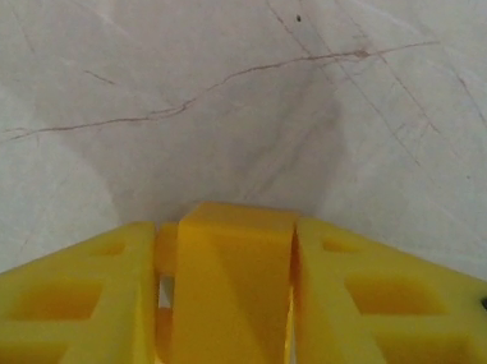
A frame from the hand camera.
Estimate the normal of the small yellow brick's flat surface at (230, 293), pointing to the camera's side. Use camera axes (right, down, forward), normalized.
(-0.13, 0.26, -0.96)
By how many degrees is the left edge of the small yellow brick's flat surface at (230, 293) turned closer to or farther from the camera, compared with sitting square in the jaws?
Farther from the camera by 10°.
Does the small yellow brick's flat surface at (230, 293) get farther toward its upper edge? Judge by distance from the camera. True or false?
False.
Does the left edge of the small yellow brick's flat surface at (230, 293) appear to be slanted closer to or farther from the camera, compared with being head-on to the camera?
Farther from the camera.
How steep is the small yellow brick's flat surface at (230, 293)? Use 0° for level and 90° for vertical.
5°.
